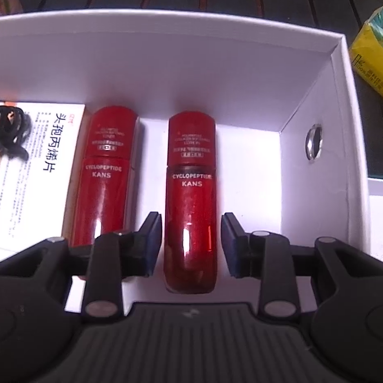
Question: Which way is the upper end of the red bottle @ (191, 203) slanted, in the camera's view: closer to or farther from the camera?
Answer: farther

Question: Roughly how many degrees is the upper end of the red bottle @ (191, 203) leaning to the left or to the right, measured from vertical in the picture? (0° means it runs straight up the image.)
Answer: 1° right

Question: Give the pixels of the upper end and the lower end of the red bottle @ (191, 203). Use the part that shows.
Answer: (193, 111) and (190, 293)

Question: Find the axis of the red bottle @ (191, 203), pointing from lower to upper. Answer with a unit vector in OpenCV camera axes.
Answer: (0.02, -0.98, 0.20)

